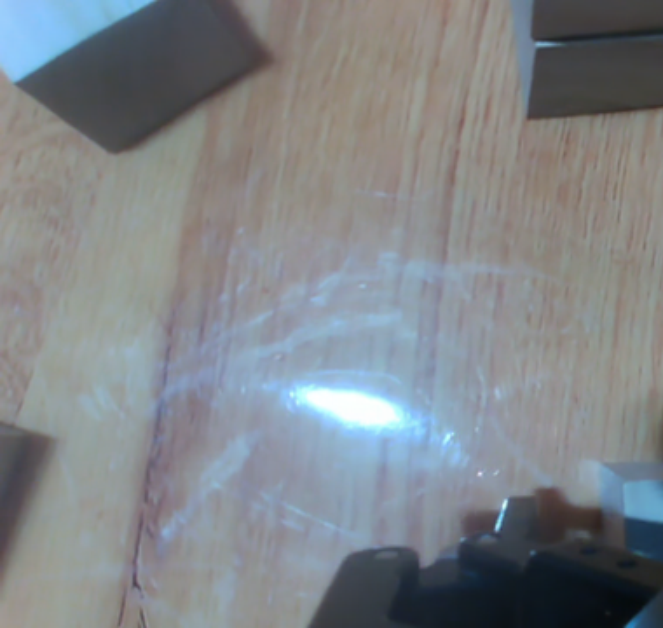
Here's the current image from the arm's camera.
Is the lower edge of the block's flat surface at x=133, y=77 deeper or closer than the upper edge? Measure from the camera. Deeper.
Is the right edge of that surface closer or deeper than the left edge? Deeper.
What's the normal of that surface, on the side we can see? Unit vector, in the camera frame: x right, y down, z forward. (0.54, 0.79, -0.28)
